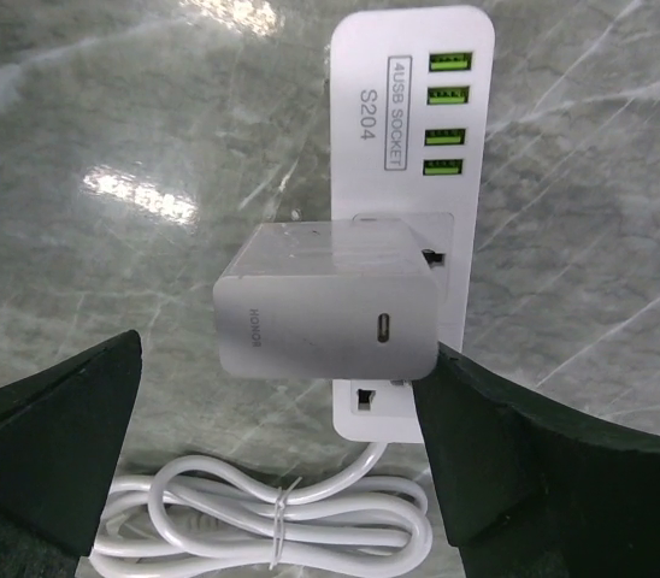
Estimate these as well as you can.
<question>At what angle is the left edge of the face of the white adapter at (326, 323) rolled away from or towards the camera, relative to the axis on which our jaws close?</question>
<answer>1 deg away.</answer>
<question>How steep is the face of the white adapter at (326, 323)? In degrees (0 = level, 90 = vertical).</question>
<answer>3 deg.</answer>
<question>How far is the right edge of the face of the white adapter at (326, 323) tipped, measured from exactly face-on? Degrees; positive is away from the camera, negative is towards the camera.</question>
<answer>3</answer>
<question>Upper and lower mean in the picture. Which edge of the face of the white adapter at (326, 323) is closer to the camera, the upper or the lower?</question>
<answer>Upper.</answer>
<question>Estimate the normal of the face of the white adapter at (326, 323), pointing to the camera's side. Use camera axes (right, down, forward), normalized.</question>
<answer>x=0.06, y=0.34, z=-0.94</answer>
